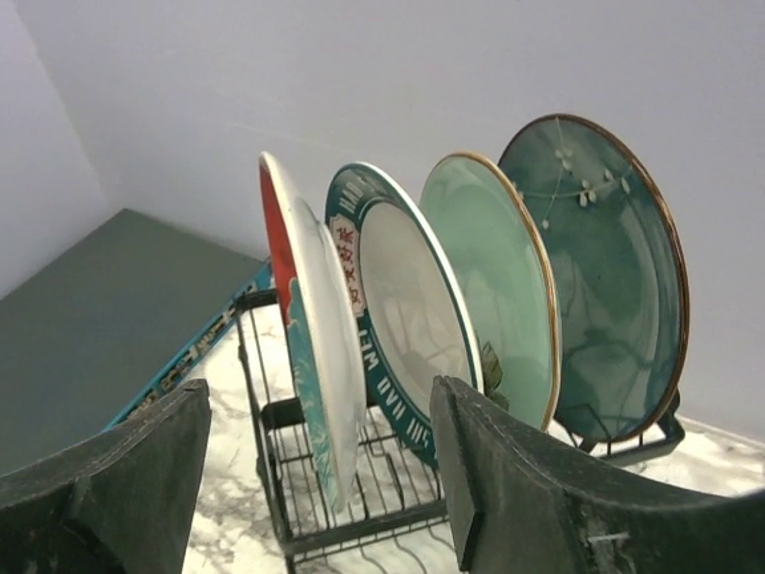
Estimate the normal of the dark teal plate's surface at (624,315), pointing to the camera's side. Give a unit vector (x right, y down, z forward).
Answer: [-0.98, 0.07, -0.19]
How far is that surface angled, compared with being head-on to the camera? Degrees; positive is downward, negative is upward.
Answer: 8
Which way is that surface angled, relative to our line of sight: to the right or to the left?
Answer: left
